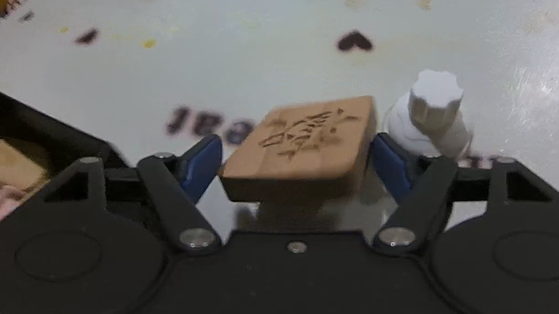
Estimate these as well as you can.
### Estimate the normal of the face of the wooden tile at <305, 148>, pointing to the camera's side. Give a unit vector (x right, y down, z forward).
x=-0.24, y=-0.72, z=-0.65

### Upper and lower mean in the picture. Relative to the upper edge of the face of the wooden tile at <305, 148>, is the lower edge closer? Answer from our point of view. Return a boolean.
True

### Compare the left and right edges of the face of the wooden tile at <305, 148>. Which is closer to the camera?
The right edge

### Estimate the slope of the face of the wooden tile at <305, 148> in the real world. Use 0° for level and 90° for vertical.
16 degrees

